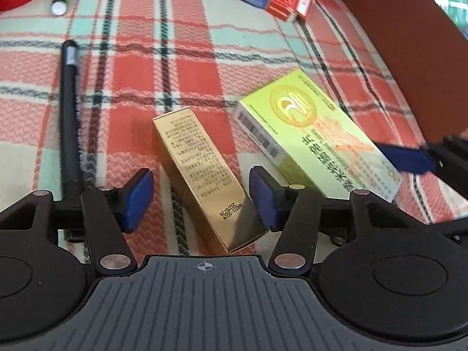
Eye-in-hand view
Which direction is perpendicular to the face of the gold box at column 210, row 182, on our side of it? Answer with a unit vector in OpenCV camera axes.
x=0.29, y=-0.44, z=-0.85
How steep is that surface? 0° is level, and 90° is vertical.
1°.
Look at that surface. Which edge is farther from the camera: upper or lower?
Upper.
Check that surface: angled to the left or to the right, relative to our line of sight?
Right.
